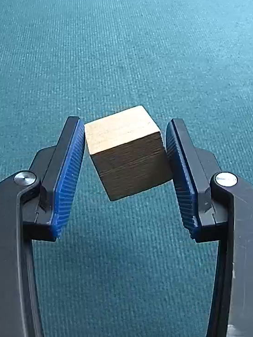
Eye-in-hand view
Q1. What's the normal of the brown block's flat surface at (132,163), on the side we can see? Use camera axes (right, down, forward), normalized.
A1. [0.21, 0.57, -0.79]

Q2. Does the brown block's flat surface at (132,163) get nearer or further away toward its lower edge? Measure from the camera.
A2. further away

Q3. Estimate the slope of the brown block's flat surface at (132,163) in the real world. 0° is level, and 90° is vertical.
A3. 58°

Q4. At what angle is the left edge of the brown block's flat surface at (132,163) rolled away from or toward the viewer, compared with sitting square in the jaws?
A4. 11° toward

